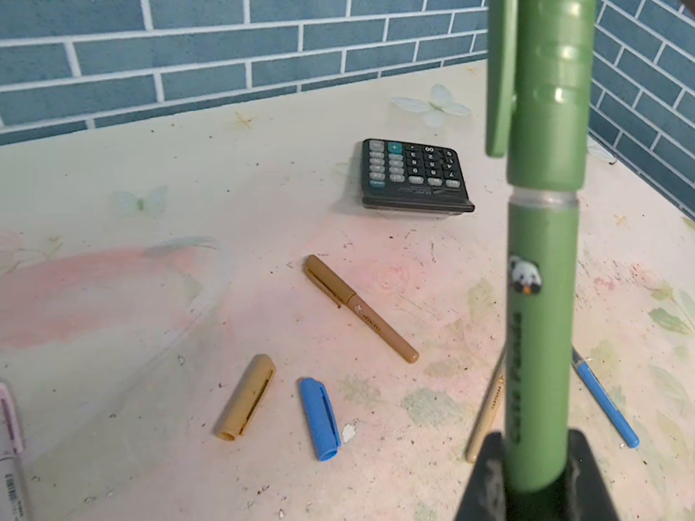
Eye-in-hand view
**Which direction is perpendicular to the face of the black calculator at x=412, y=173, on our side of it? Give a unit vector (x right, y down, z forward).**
(0.07, -0.70, -0.71)

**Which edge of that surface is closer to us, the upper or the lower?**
lower

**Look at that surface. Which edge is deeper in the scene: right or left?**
right

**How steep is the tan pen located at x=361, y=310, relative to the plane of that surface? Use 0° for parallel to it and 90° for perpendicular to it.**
5 deg

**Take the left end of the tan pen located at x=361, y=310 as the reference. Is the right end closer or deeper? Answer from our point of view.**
closer

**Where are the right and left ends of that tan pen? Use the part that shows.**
x=417, y=359 and x=304, y=259

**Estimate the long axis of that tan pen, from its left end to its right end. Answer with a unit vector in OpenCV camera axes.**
(0.70, 0.60, -0.40)

